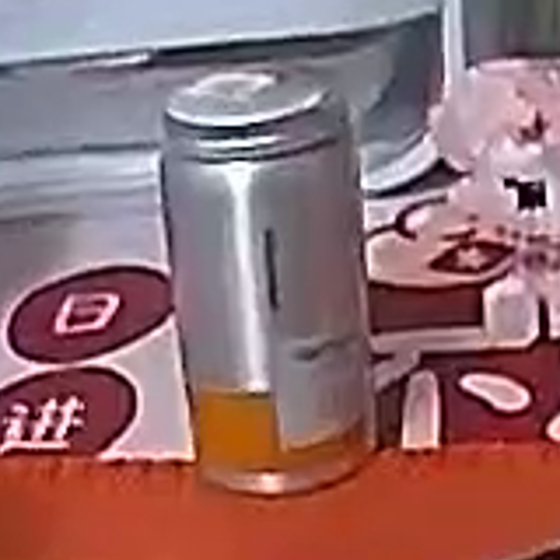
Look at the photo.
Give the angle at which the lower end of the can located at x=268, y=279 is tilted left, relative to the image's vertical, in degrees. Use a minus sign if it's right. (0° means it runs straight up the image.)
-7
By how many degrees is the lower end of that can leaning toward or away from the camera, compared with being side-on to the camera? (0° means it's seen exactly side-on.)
Away by 22°.
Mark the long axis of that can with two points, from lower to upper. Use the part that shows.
x=294, y=489 and x=245, y=70
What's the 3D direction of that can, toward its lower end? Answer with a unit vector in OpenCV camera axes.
[0.12, 0.92, 0.37]
